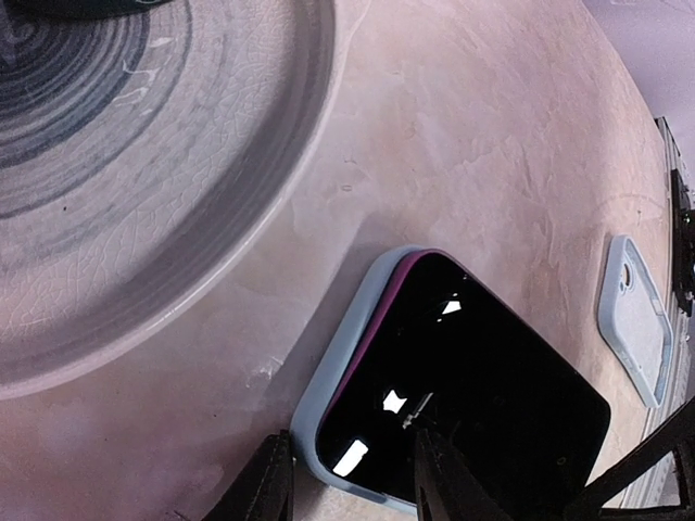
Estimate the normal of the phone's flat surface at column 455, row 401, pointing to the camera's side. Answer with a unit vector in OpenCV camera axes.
x=0.44, y=-0.15, z=-0.89

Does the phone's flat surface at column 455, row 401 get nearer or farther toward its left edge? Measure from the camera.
Nearer

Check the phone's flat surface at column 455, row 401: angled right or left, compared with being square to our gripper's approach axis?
Right

